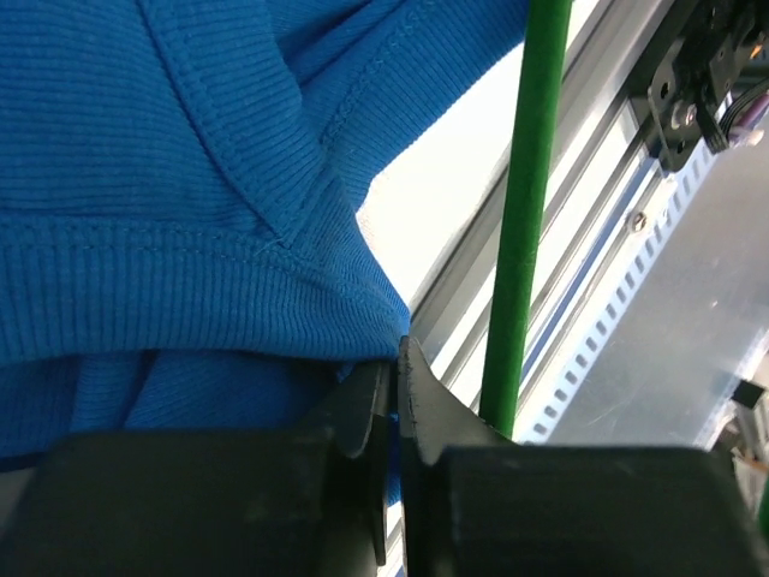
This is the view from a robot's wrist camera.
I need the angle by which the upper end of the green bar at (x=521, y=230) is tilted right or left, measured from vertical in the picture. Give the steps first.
Ends: upper (x=550, y=0); lower (x=493, y=434)
Result: 8 degrees right
